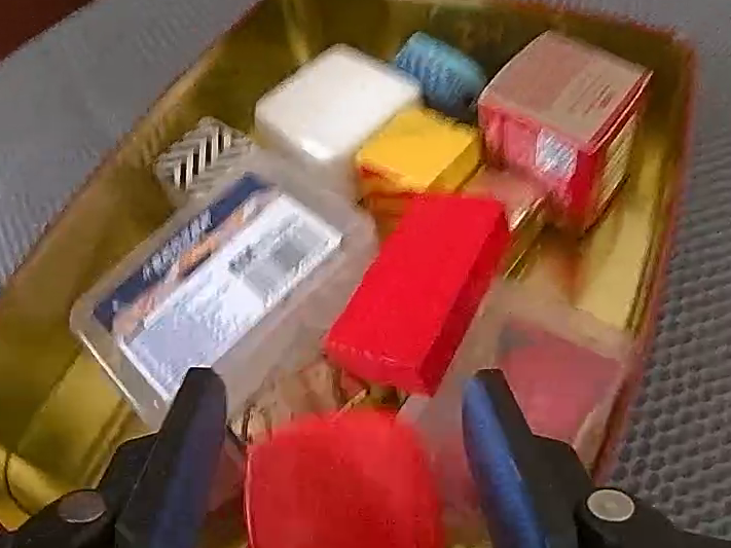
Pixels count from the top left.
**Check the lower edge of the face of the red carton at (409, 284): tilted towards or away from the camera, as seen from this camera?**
Towards the camera.

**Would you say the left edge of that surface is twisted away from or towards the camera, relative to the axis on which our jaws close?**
Away from the camera.

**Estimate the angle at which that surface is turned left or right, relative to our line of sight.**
11 degrees left.

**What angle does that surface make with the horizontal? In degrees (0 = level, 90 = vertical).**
3 degrees.

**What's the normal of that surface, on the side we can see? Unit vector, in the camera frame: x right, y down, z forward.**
(-0.22, -0.55, -0.81)

